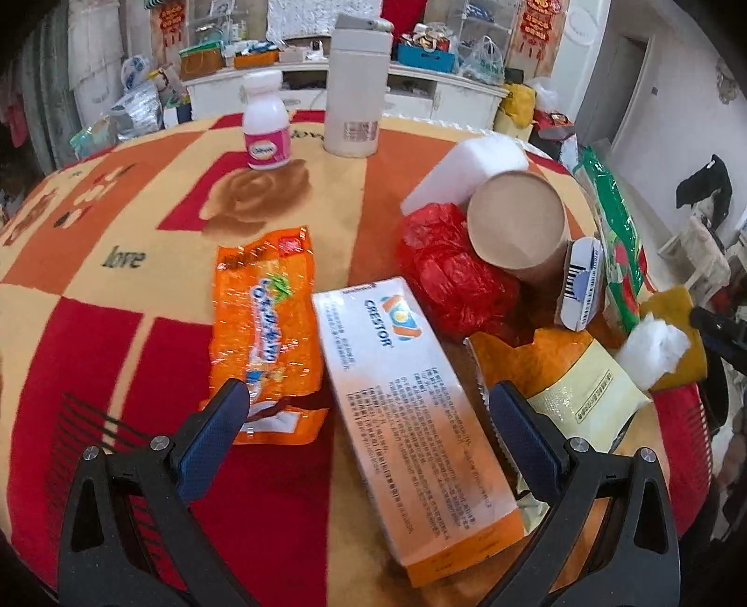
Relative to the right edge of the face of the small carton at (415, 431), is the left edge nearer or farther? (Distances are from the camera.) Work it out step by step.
Normal (right, down, forward): [0.11, -0.59, -0.80]
Result: Nearer.
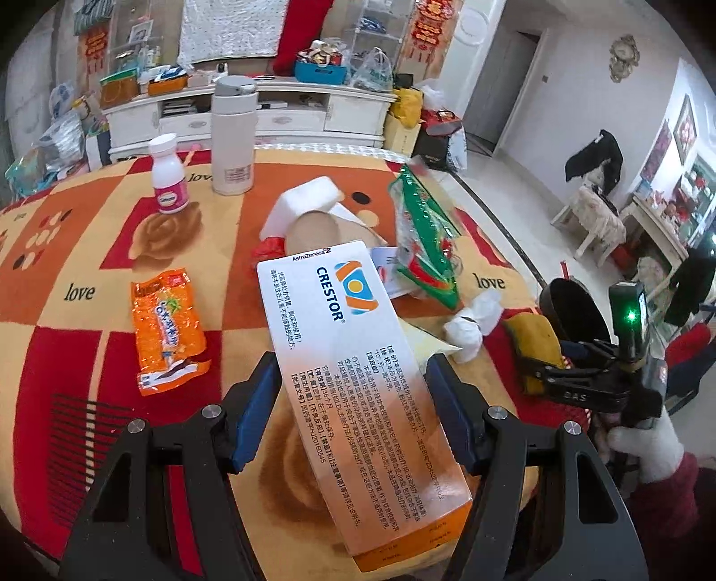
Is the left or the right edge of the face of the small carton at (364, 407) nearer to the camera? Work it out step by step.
Normal (right, down, forward): [0.12, -0.50, -0.86]
Result: Left.
